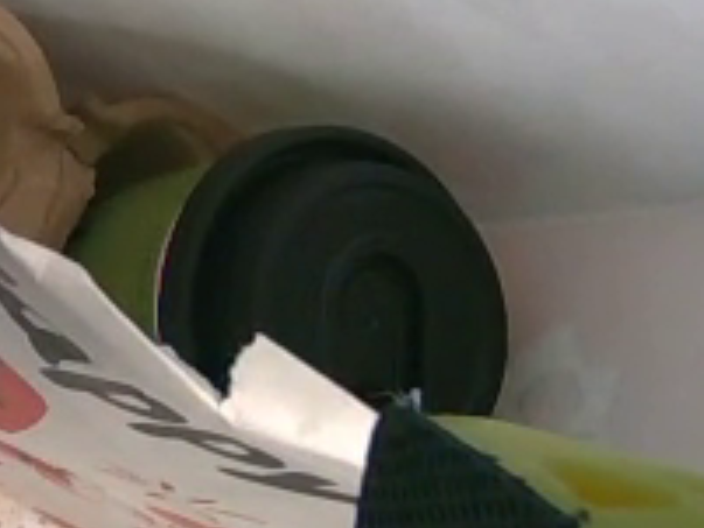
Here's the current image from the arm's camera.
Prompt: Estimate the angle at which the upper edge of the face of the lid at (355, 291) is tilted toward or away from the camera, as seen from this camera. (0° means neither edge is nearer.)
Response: toward by 4°

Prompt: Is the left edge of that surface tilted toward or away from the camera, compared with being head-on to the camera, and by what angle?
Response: toward by 41°

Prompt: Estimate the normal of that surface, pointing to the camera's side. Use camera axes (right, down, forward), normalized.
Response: (0.65, 0.04, -0.76)

